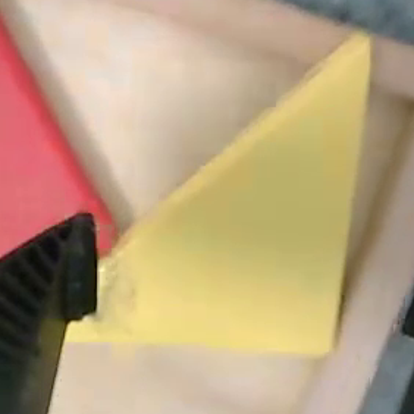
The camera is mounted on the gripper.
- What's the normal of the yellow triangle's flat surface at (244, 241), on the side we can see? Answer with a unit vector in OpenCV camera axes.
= (0.08, 0.43, -0.90)
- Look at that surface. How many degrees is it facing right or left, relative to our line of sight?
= right by 8°
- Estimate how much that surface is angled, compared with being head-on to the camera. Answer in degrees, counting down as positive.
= 29
